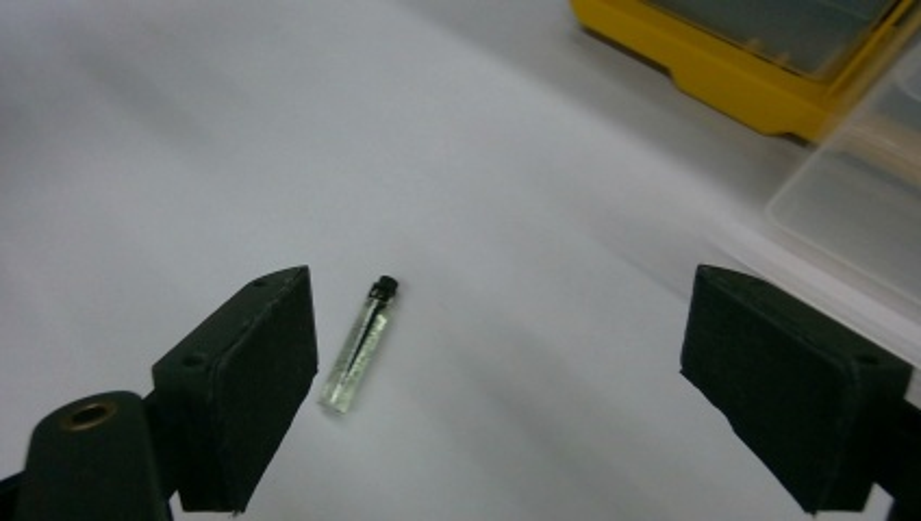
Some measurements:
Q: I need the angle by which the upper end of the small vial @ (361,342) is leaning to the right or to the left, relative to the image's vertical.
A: 25 deg to the right
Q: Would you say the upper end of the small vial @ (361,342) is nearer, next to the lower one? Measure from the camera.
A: no
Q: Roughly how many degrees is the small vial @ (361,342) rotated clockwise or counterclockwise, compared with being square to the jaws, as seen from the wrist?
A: 27 deg clockwise
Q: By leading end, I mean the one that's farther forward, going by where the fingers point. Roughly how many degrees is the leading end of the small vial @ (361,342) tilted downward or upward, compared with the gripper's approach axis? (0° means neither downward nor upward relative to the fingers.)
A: 45 deg upward
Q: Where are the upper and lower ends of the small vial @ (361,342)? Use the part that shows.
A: (391,278) and (330,411)
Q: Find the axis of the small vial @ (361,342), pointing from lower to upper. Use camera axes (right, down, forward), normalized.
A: x=0.33, y=-0.84, z=0.44
